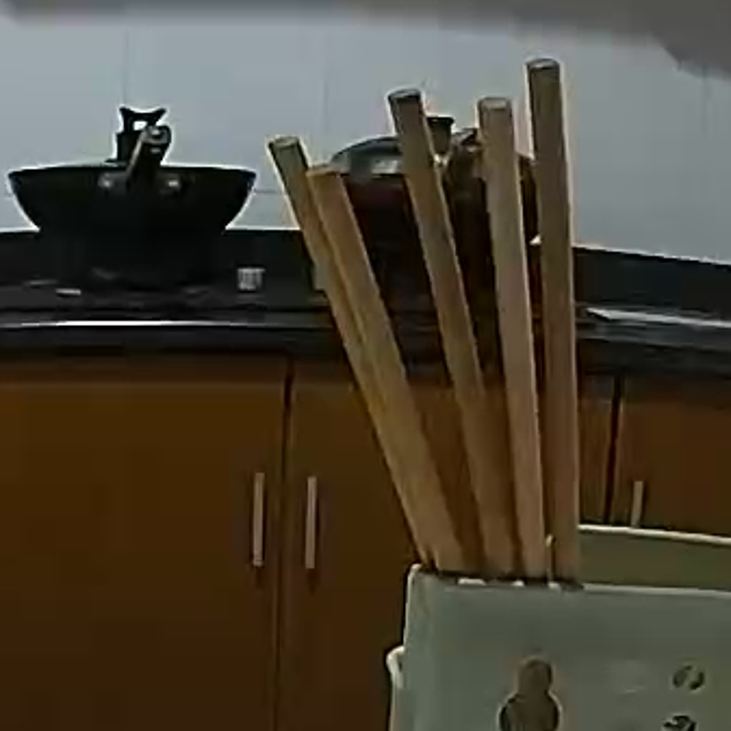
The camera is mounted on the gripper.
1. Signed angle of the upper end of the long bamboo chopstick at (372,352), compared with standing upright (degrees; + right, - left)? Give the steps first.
Ends: upper (292,133); lower (446,576)
Axis, lower to upper (right, down, forward): x=-0.28, y=-0.85, z=-0.45
Up: x=0.06, y=-0.99, z=-0.09
Result: -21
